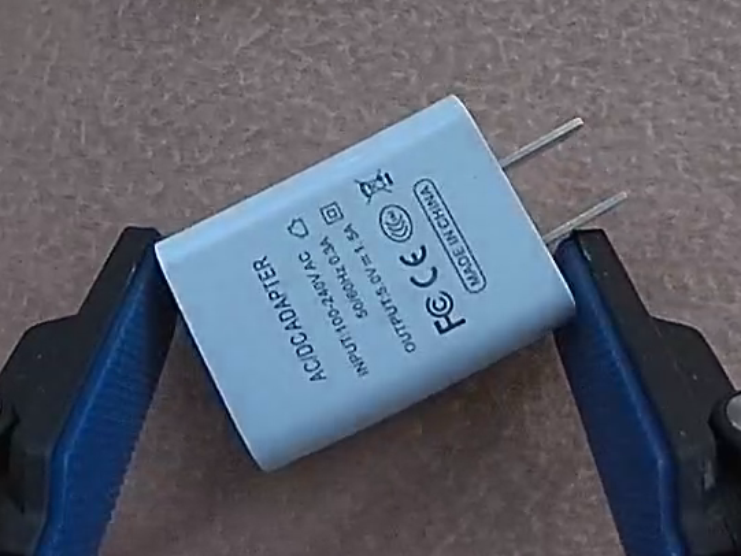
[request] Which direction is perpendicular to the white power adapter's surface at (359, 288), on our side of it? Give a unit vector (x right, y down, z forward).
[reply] [-0.03, -0.13, -0.99]
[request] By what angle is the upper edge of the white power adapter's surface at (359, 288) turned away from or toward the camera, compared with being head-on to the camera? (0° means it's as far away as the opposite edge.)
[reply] Away from the camera by 7 degrees.
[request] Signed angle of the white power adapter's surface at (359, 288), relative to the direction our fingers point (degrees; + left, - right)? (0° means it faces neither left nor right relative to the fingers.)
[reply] 3
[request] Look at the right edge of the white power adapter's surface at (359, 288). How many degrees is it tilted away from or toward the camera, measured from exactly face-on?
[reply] Toward the camera by 2 degrees.
